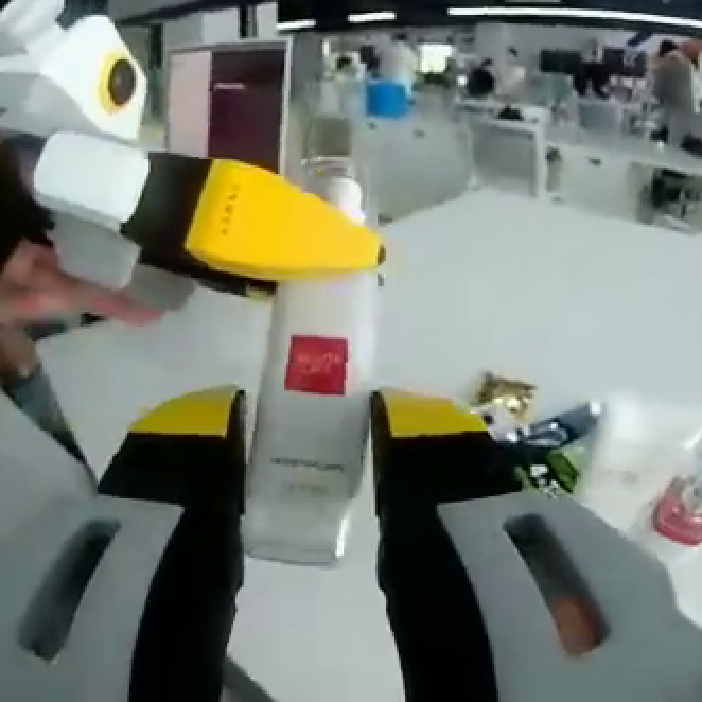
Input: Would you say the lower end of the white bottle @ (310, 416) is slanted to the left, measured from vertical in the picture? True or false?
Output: True
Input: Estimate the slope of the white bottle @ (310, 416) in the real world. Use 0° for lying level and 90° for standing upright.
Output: 46°
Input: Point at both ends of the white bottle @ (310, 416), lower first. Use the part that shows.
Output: (284, 562) and (335, 266)
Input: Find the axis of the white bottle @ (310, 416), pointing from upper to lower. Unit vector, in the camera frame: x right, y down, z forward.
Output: (-0.13, 0.98, -0.16)
